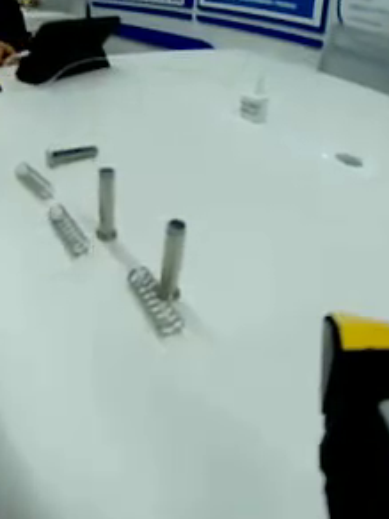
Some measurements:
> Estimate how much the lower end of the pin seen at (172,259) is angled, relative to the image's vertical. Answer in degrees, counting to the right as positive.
-8
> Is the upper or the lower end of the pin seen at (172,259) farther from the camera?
lower
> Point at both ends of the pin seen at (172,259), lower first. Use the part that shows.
(166,299) and (177,219)
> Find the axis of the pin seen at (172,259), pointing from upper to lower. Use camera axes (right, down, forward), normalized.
(-0.13, 0.75, 0.65)
